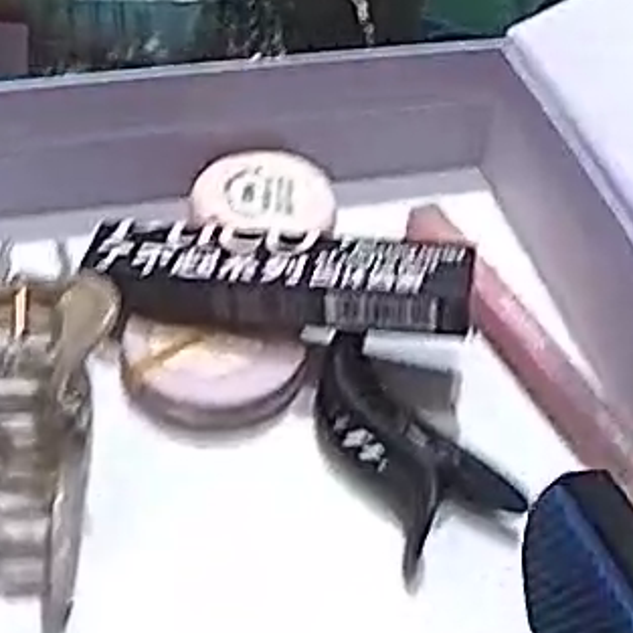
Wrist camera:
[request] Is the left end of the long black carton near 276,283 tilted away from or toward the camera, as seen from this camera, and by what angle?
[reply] Away from the camera by 13°.
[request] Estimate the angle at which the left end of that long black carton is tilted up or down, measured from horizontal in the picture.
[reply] Up by 4°.
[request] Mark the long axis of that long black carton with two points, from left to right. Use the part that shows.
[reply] 79,267 and 473,297
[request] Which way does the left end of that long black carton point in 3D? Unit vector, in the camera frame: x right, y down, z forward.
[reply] x=-0.98, y=-0.08, z=0.18
